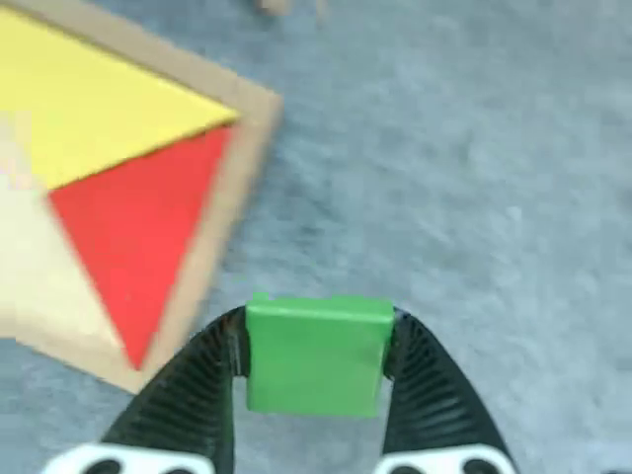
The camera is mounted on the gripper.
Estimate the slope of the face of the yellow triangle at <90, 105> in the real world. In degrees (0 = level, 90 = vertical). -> 1 deg.
